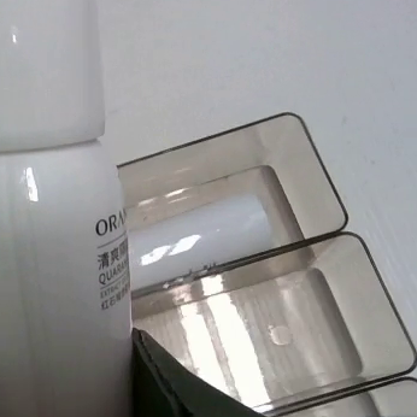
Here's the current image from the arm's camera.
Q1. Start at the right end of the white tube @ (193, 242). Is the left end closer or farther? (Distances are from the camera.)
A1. closer

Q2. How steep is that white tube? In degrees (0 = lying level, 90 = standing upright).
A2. 1 degree

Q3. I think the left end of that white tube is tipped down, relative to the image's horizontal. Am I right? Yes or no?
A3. yes

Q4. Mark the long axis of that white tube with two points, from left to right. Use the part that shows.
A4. (124, 266) and (267, 217)

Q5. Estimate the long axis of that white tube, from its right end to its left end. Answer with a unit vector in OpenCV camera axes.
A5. x=-0.92, y=0.30, z=-0.25

